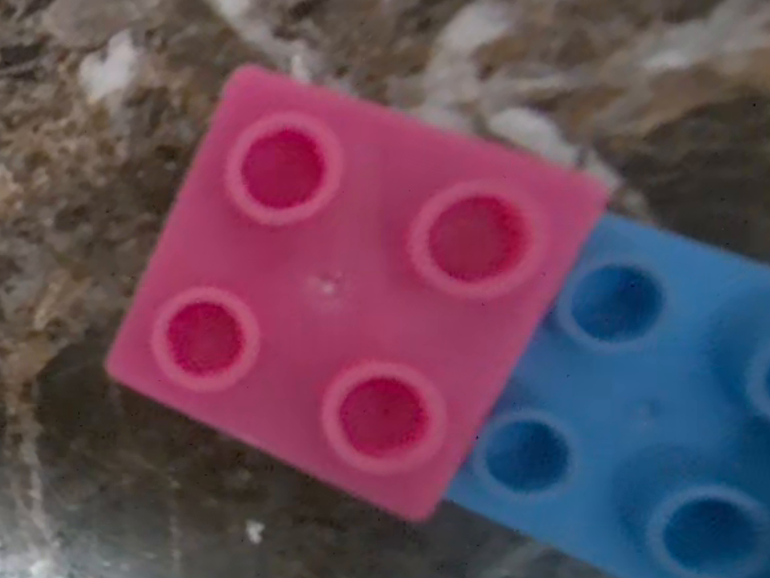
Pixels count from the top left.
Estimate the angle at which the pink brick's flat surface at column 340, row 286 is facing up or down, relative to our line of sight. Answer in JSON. {"direction": "down", "degrees": 3}
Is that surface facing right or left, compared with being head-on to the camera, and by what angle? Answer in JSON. {"direction": "right", "degrees": 4}
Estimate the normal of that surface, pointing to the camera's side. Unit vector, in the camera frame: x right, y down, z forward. [0.10, 0.06, -0.99]
